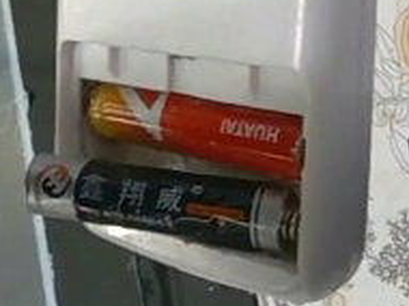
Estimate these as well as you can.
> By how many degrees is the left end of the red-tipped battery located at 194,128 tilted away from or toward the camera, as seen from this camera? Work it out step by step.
Ends: left 86,106; right 304,151
Axis, right to left (right, down, forward): (-0.80, -0.18, 0.58)
Result: Away from the camera by 37°
